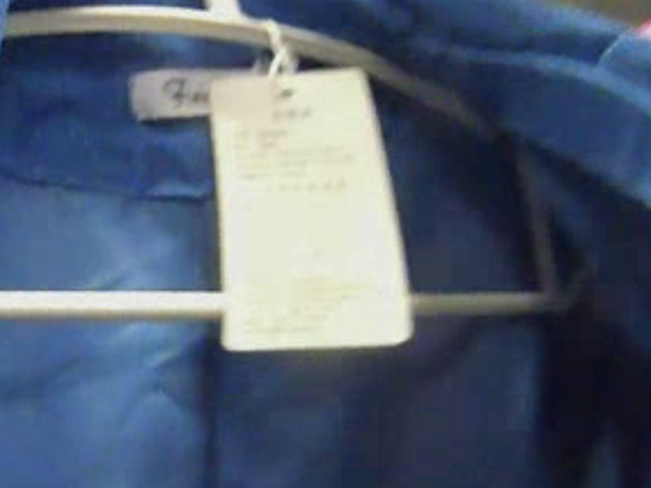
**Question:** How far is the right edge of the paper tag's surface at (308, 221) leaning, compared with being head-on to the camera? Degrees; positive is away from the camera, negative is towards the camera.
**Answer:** 4

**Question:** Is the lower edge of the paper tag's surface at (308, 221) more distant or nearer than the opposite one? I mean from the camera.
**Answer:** Nearer.

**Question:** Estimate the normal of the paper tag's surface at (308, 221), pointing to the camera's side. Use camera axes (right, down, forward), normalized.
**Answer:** (0.09, -0.38, -0.92)

